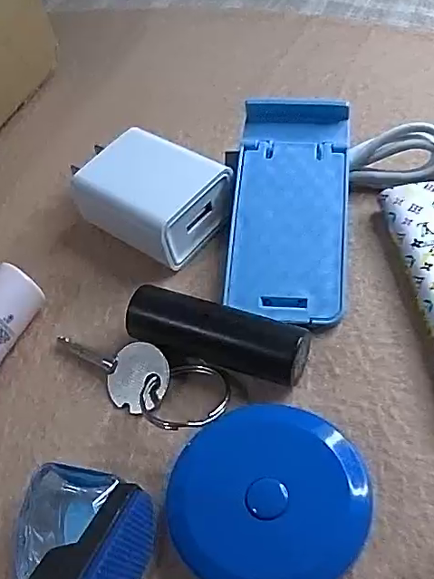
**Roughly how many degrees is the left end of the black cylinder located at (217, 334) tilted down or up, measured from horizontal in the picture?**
up by 18 deg

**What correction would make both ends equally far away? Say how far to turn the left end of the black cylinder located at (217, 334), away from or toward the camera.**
turn it toward the camera by 21 deg

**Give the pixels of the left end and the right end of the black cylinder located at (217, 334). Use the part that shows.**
(128, 305) and (306, 362)

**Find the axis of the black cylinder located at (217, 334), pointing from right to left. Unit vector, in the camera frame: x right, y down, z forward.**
(-0.89, -0.26, 0.36)

